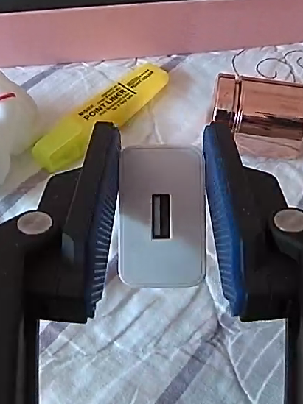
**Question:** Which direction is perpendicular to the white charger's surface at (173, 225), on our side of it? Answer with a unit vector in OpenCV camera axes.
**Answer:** [-0.01, -0.20, -0.98]

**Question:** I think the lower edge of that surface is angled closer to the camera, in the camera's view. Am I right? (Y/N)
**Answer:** Y

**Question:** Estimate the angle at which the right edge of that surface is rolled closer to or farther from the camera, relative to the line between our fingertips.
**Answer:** 1 degree closer to the camera

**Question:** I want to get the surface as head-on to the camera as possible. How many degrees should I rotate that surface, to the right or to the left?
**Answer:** Turn it 2 degrees to the left

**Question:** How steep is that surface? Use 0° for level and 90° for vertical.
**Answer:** 19 degrees

